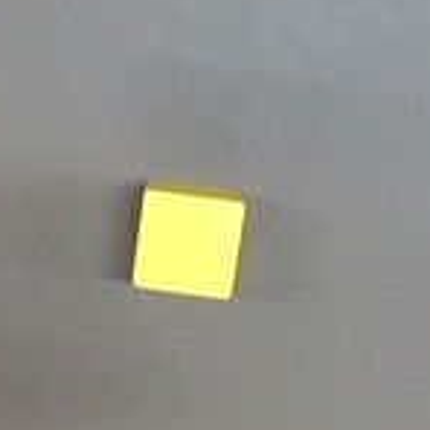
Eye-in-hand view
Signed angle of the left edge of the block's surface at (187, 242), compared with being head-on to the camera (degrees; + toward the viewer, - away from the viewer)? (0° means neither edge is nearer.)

-7

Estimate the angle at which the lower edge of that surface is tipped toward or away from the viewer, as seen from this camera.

Away from the viewer by 5°

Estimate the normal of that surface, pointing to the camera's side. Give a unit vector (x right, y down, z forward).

x=-0.10, y=0.07, z=-0.99

